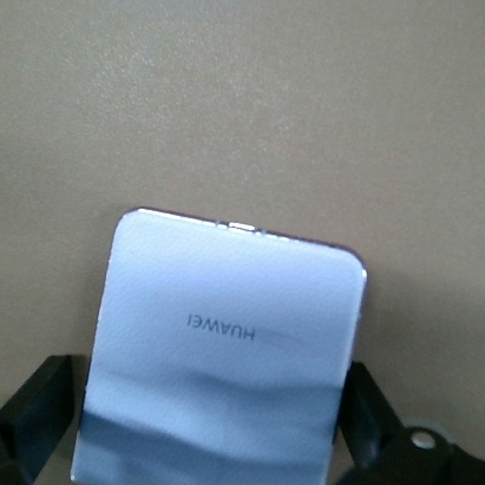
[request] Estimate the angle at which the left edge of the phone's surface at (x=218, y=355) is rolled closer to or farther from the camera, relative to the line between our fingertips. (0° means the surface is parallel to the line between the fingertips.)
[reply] Farther by 5°
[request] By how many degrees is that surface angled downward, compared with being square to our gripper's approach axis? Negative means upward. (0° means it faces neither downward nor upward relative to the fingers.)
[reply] -8
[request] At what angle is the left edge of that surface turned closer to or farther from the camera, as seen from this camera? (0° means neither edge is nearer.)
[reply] Farther by 7°
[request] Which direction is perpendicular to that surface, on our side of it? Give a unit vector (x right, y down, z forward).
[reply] [-0.07, 0.06, -1.00]
